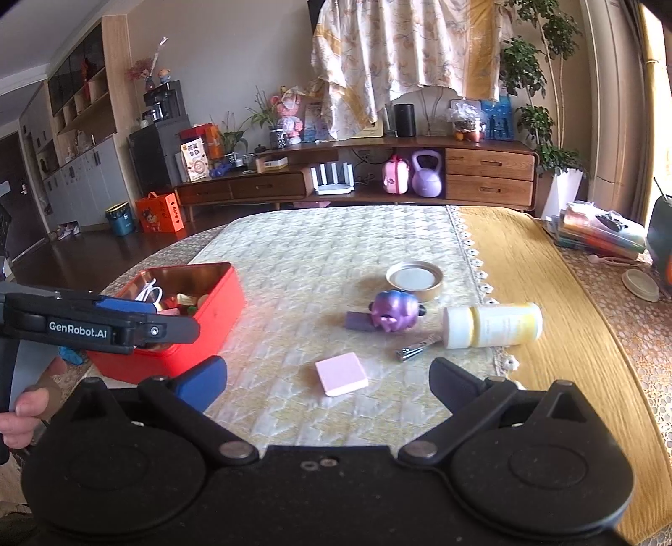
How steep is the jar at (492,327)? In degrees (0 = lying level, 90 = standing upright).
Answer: 1°
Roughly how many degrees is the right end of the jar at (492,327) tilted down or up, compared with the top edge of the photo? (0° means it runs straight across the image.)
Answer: 0°
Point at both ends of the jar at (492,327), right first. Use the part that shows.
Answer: (542,326) and (442,327)
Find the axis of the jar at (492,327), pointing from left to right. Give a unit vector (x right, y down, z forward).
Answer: [0.98, 0.00, -0.20]
